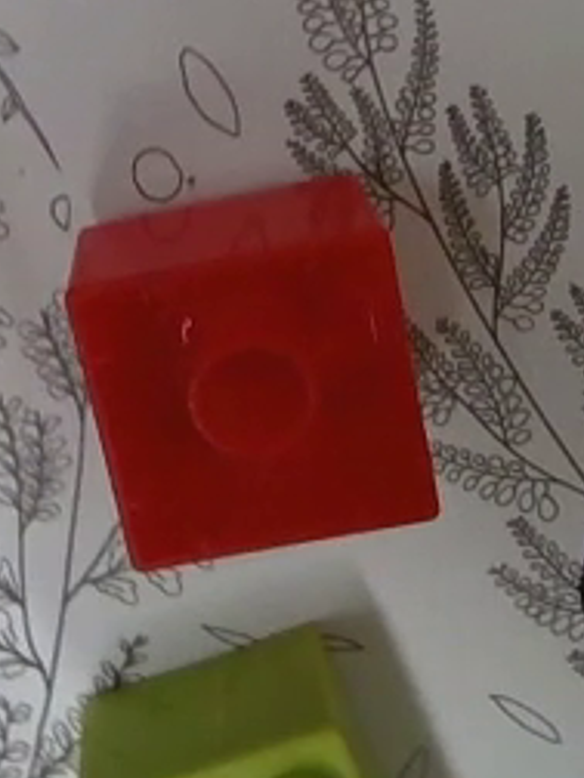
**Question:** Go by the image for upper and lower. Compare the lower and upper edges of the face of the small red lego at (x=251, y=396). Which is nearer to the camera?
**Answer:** upper

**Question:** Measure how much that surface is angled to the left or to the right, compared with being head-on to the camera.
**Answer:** right by 3 degrees

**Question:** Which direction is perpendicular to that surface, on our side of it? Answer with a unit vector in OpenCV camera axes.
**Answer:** x=0.07, y=0.45, z=-0.89

